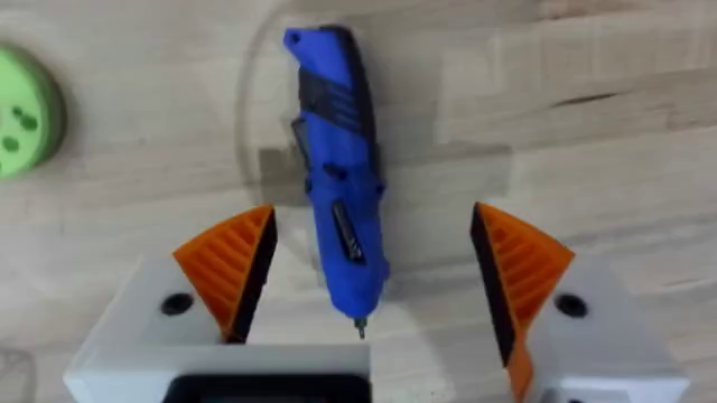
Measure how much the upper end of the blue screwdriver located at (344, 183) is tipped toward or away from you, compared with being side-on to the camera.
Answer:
13 degrees toward me
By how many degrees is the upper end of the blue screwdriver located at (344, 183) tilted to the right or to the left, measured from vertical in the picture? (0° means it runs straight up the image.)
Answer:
7 degrees to the left
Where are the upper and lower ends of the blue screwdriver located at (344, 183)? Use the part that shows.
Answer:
(325, 24) and (362, 338)
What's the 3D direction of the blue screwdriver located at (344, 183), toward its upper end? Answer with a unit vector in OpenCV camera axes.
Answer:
x=-0.11, y=-0.96, z=-0.25
